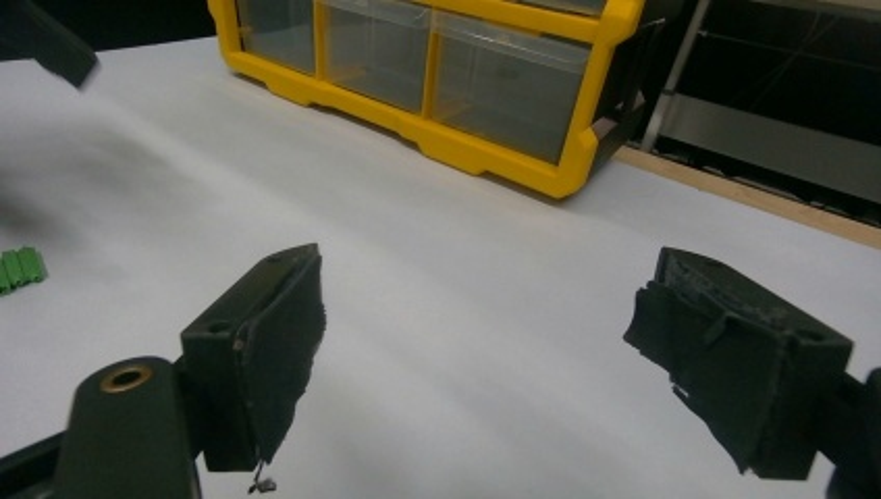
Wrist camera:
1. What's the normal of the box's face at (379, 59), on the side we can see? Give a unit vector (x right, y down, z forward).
x=-0.58, y=0.47, z=-0.67
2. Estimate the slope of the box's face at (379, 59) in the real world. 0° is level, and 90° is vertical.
88°
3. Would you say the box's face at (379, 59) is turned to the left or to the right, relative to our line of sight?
left
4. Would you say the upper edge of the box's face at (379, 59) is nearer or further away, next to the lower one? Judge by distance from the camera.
nearer
